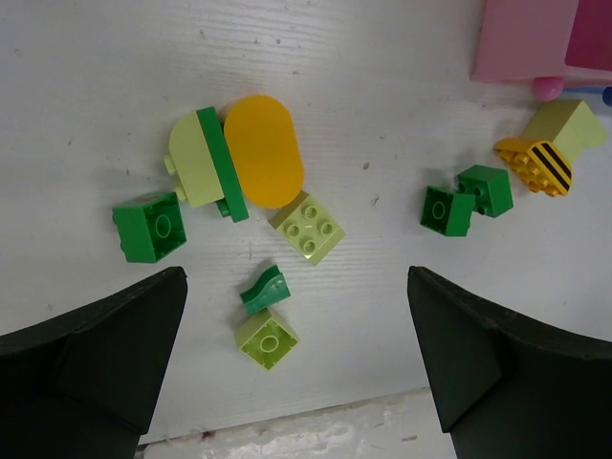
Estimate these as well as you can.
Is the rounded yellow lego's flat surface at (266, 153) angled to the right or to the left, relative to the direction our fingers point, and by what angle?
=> 23 deg to the right.
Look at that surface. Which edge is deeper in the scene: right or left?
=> The right edge.
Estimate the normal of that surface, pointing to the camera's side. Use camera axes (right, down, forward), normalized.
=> [0.33, 0.29, -0.90]
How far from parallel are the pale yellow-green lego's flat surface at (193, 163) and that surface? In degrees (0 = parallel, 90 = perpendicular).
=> 1 deg.
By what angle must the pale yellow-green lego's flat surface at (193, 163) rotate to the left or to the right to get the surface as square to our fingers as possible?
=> Turn it 23 deg to the left.
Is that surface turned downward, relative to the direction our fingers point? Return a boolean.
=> False
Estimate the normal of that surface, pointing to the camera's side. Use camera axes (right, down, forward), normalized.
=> [0.33, 0.28, -0.90]
